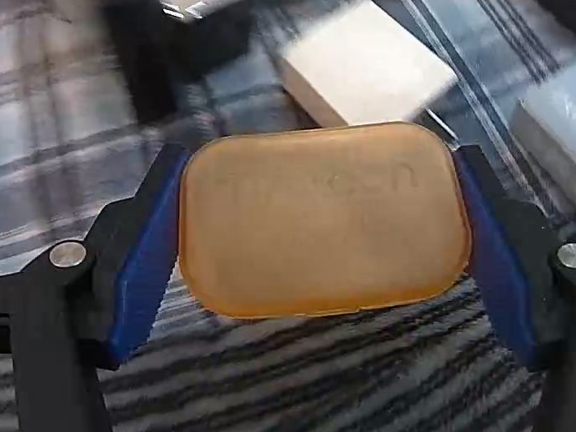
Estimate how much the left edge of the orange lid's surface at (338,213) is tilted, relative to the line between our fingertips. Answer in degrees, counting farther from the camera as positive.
0
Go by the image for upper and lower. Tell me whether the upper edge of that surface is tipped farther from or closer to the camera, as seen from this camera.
Farther.
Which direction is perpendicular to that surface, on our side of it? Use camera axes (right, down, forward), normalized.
[-0.04, -0.29, -0.96]
